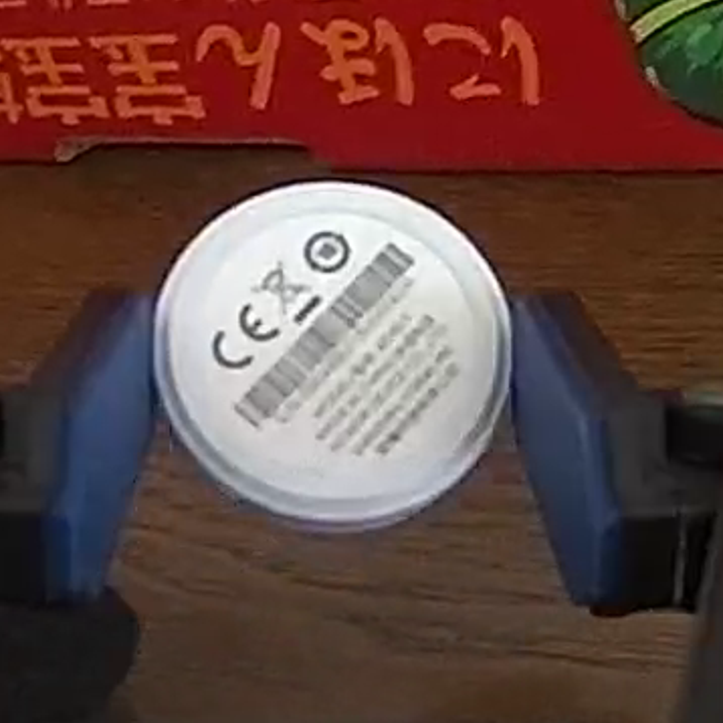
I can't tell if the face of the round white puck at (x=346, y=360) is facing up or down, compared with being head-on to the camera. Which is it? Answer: up
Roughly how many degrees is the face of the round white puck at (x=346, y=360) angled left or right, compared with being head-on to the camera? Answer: left by 5°
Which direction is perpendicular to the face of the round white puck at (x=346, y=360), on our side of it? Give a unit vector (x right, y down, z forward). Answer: x=-0.08, y=-0.44, z=-0.89
